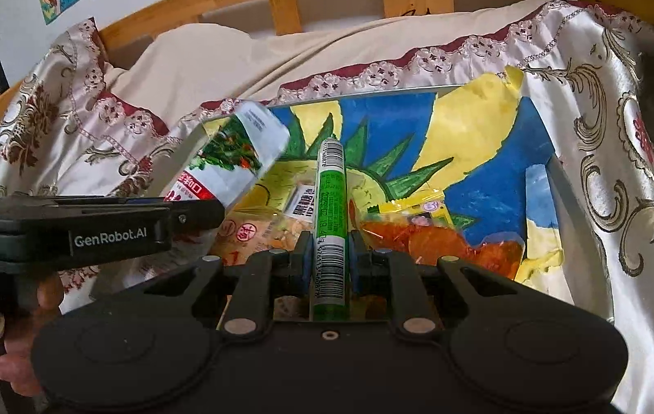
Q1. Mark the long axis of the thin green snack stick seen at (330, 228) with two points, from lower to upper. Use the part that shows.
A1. (327, 321) and (333, 134)

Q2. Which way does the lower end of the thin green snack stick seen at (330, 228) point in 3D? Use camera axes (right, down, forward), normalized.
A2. (-0.03, 0.76, -0.65)

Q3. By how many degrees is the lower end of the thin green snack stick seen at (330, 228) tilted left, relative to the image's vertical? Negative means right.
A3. 2

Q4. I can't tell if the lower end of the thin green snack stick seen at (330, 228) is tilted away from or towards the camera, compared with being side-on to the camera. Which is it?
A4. towards

